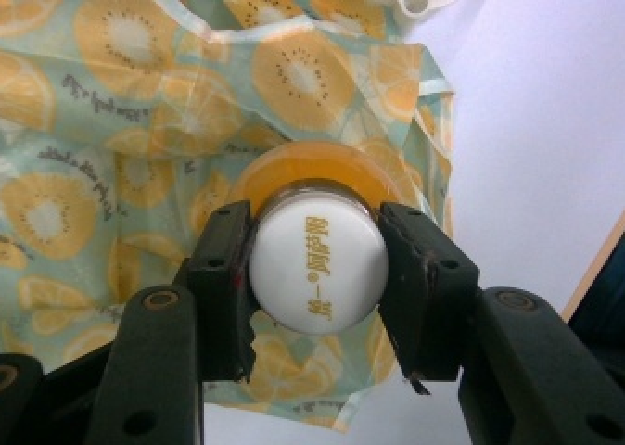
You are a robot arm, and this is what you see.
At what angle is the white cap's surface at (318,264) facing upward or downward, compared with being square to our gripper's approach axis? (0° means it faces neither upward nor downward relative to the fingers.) Up by 6 degrees
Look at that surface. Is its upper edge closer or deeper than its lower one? Closer
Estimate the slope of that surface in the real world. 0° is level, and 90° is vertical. 4 degrees
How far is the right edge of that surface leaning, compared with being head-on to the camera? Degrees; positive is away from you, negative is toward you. 3
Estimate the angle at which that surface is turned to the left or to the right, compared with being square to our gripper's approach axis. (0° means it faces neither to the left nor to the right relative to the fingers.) Left by 3 degrees
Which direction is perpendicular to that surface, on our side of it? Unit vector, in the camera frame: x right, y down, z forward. [0.04, 0.20, -0.98]
